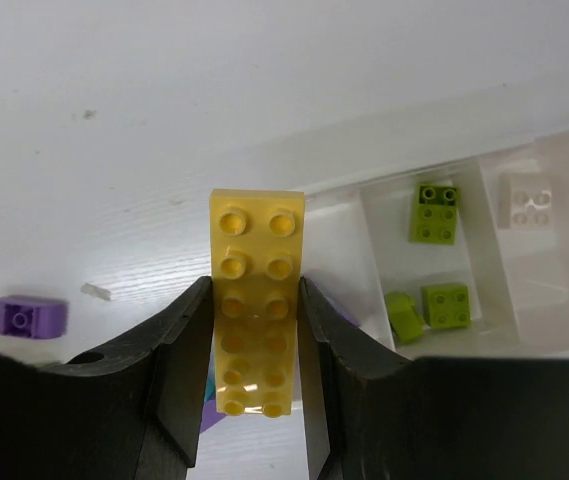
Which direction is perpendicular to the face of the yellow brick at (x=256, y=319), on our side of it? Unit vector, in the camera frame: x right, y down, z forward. x=0.04, y=0.35, z=-0.94
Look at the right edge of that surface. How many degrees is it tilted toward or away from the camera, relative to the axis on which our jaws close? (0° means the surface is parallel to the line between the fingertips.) 1 degree away
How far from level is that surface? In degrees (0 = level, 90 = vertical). 20 degrees
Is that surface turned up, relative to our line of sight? no
